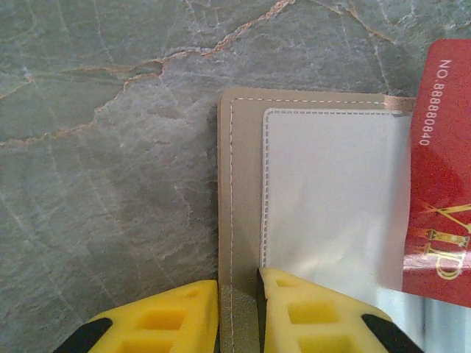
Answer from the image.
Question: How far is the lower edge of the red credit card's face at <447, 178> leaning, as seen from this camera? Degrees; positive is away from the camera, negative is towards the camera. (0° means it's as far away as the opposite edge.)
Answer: 5

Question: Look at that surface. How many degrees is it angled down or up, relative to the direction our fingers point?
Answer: Up by 21 degrees

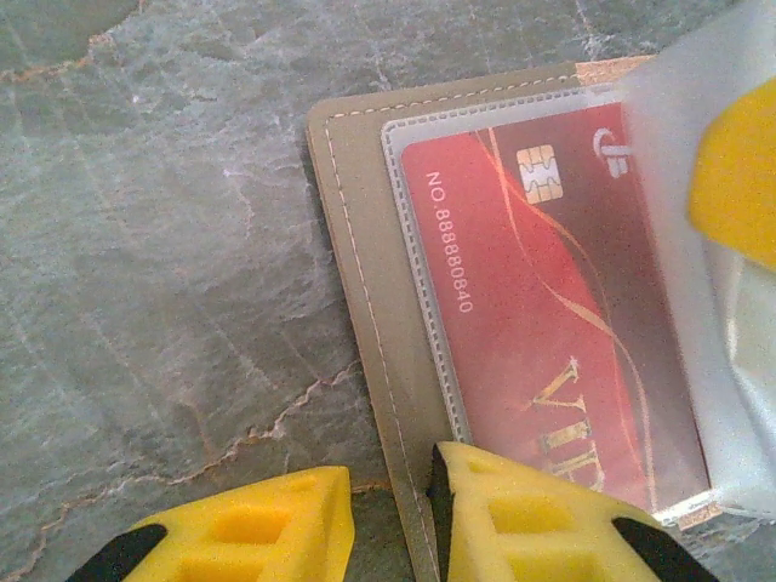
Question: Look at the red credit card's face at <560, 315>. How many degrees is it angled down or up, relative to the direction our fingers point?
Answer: Up by 25 degrees

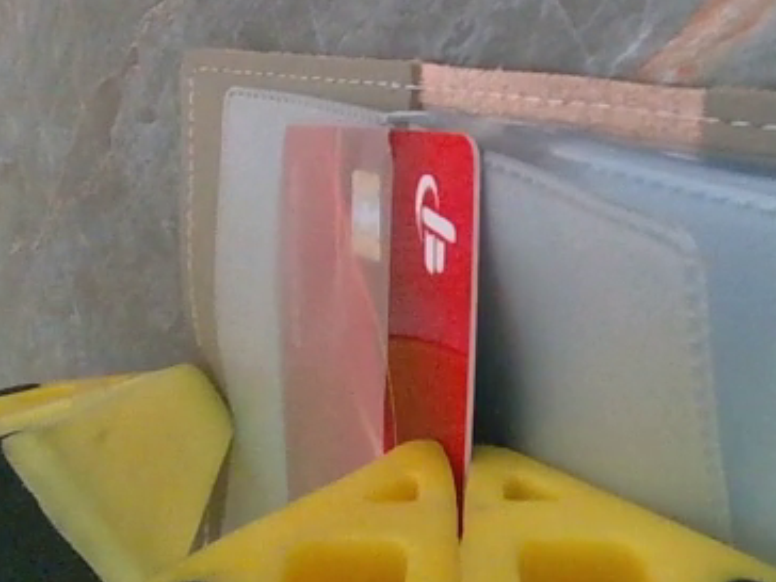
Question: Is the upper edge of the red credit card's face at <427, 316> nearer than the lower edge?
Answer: Yes

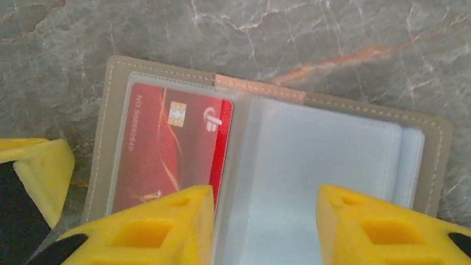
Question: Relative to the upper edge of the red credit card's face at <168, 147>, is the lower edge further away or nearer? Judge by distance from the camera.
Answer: Further away

